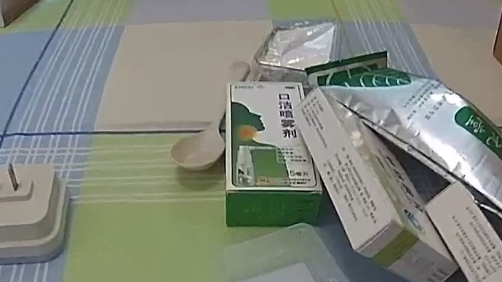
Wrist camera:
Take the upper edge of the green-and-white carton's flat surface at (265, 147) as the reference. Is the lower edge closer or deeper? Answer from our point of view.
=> Closer.
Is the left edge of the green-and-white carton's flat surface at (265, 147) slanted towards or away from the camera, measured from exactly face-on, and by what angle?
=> 4 degrees towards.
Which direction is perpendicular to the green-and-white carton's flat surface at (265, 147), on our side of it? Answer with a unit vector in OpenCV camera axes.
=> [0.02, -0.77, -0.63]
